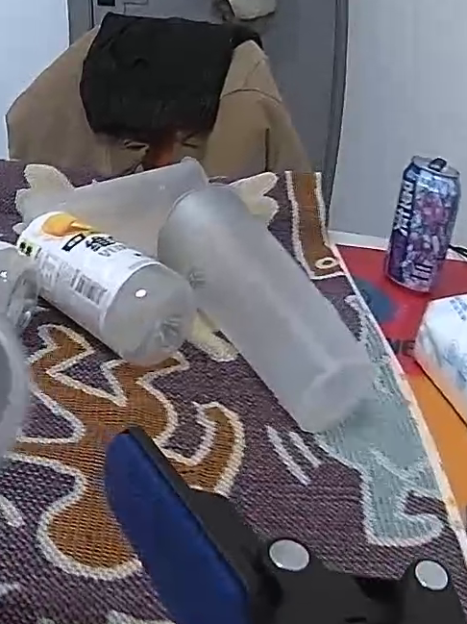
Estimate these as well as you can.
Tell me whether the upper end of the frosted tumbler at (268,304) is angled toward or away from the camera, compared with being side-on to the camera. Away.
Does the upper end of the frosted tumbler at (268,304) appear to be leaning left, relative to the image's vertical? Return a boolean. True
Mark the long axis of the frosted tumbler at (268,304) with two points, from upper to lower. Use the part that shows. (179,200) and (348,413)
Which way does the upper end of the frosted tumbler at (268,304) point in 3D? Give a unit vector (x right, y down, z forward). (-0.51, -0.63, 0.58)
